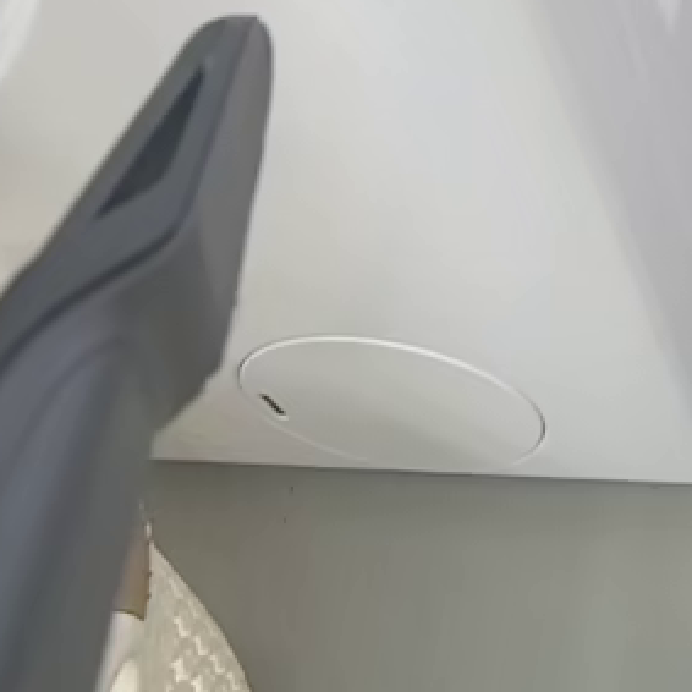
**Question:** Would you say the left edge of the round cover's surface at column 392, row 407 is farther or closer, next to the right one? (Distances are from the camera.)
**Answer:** Farther

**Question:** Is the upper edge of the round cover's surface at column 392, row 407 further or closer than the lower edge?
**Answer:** Closer

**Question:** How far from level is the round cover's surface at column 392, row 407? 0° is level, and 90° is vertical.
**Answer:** 90 degrees

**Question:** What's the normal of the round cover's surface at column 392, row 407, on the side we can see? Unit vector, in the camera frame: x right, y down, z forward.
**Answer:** [-0.23, 0.88, -0.41]

